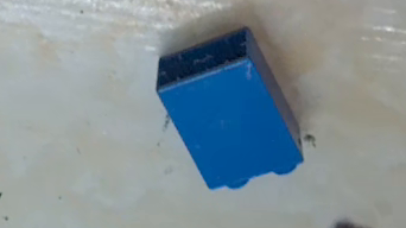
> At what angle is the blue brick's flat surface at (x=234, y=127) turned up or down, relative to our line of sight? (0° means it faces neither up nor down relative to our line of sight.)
38 degrees down
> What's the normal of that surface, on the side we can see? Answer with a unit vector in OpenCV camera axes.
(-0.03, 0.61, -0.79)
